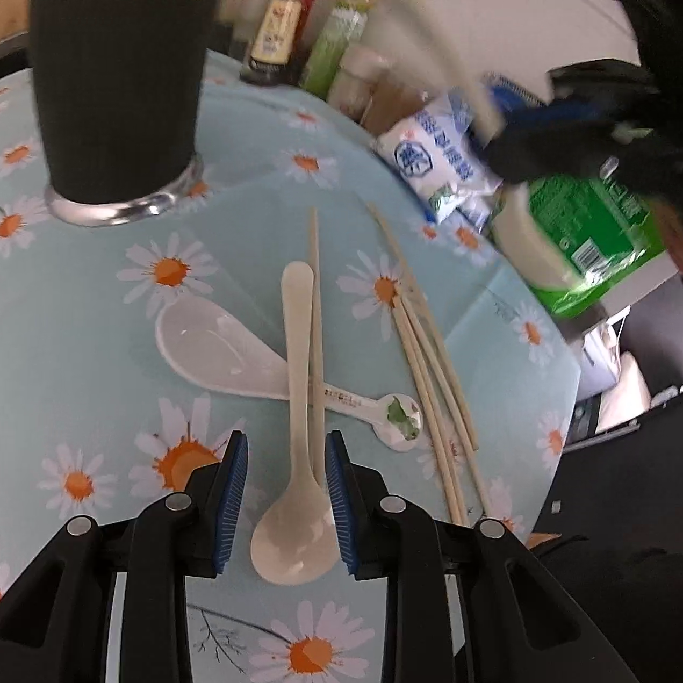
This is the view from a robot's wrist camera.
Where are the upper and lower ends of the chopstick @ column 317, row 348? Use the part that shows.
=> column 312, row 207 and column 317, row 489
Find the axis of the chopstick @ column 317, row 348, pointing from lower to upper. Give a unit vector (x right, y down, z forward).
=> [-0.05, -0.87, 0.49]
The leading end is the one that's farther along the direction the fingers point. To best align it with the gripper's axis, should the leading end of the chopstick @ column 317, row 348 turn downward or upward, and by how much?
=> Turn it 48 deg downward
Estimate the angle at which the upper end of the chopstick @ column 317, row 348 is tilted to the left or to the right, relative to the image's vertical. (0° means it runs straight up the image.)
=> 1 deg to the left
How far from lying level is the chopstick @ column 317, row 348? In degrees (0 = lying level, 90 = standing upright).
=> 2 deg
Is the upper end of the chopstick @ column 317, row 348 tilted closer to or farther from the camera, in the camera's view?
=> Farther from the camera
